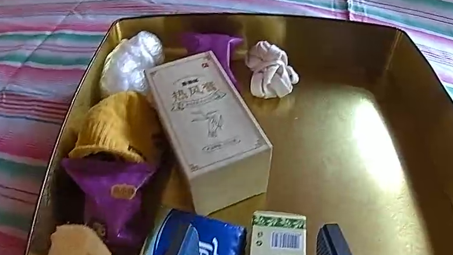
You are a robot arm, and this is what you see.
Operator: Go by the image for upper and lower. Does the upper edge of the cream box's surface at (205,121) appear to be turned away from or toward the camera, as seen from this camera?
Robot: Away from the camera.
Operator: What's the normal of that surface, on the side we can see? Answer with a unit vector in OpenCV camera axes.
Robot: [0.00, -0.63, -0.77]
